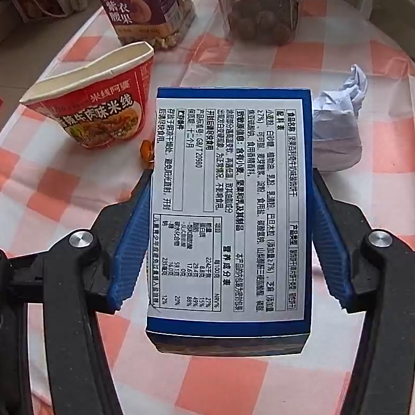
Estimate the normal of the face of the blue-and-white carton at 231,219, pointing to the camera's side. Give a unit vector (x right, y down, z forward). [-0.12, -0.02, -0.99]
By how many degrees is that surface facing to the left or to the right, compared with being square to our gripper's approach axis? left by 3 degrees
